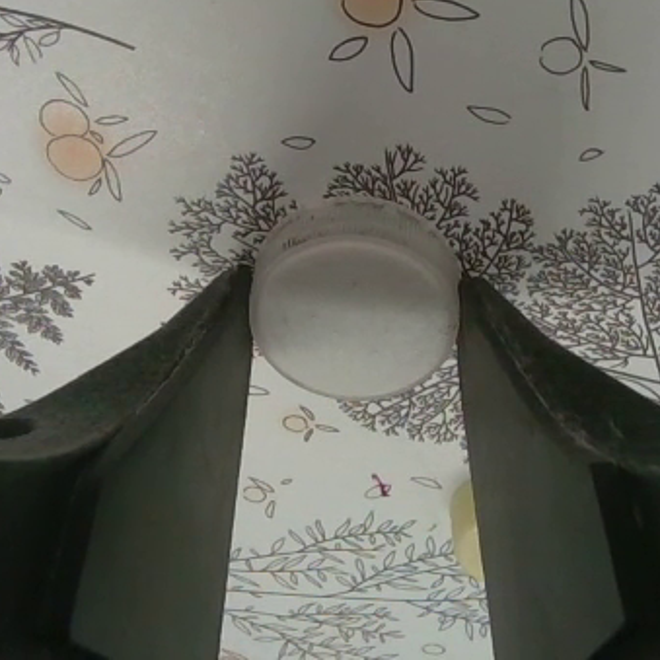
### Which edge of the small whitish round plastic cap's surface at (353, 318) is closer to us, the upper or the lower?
Upper

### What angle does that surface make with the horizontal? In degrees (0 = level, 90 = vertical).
4°

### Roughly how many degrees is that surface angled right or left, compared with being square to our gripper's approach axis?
1° left

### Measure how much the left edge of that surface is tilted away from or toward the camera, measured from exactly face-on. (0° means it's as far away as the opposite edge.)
2° away

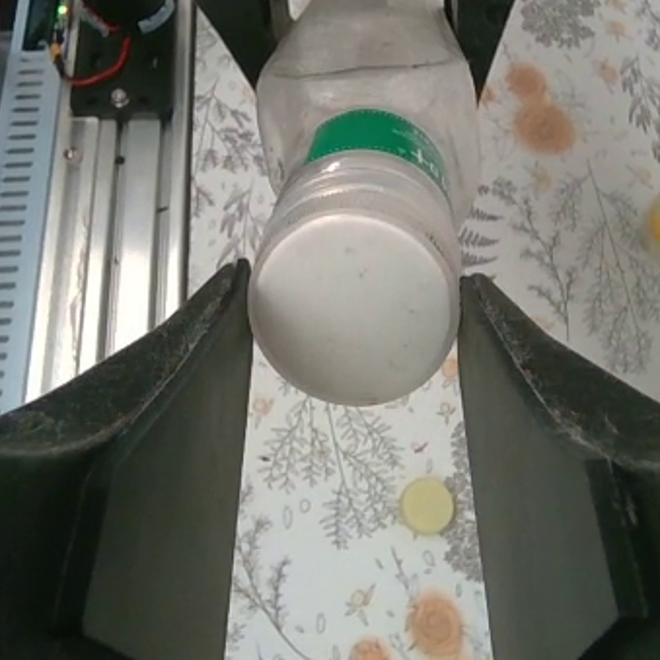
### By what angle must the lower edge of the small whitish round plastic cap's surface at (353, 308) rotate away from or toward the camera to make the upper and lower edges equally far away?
Turn it 20° toward the camera

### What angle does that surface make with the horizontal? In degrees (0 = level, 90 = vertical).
39°

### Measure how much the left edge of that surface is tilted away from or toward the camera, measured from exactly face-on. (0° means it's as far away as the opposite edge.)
3° away

